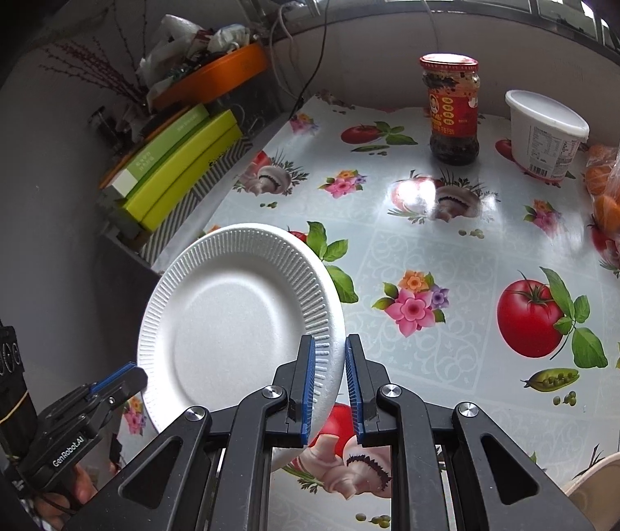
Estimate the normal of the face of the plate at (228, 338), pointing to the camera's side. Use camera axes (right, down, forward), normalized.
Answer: [-0.34, -0.46, -0.82]
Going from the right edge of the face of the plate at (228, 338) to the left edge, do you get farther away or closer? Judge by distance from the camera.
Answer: Farther away.
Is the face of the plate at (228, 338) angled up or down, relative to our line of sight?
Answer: Up.
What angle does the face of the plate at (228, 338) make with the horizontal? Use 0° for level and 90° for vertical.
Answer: 6 deg.
